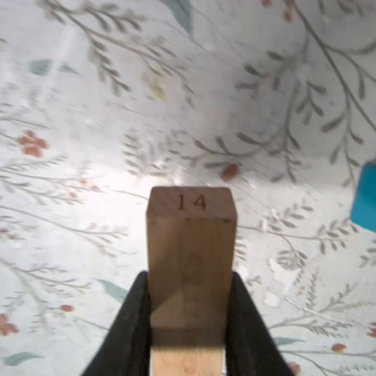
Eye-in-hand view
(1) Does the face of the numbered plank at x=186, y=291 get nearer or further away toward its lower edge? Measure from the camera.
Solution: Further away
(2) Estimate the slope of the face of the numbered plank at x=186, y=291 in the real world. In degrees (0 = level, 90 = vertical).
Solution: 7°
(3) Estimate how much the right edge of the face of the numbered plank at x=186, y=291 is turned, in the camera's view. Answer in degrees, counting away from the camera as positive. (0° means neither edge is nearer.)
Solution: 0
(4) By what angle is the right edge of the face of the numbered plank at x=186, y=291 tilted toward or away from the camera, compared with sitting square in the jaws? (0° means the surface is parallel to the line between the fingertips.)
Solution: 0°
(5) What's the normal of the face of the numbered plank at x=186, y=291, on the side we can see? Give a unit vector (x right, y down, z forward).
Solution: (0.00, 0.53, -0.85)
